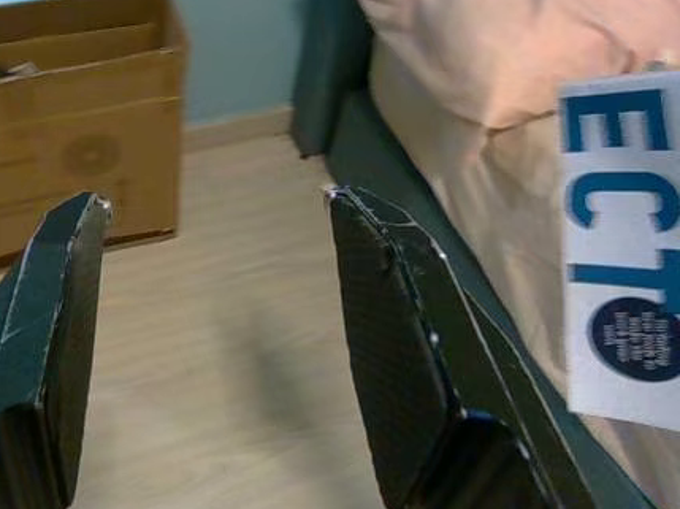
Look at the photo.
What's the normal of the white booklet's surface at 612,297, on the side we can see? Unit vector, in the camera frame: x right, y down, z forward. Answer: [-0.59, 0.03, -0.80]
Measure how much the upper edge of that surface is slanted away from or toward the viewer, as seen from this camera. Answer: Toward by 5 deg.
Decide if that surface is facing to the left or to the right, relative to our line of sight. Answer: Left.
